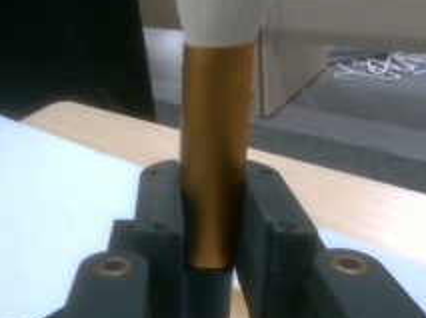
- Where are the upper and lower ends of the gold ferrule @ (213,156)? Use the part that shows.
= (219,44) and (206,267)
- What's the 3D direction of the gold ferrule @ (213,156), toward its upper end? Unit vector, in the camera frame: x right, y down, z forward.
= x=0.05, y=-0.97, z=-0.26
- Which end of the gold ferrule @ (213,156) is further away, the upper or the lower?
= Lower
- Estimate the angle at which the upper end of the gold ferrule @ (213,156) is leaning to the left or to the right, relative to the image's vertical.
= Right by 3°
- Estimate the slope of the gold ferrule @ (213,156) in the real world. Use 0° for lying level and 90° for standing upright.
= 71°
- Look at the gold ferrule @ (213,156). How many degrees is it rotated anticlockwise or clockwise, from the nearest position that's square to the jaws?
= Clockwise by 1°
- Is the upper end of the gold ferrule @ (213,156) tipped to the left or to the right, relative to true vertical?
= Right
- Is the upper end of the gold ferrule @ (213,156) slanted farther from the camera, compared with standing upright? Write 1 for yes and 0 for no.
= 1
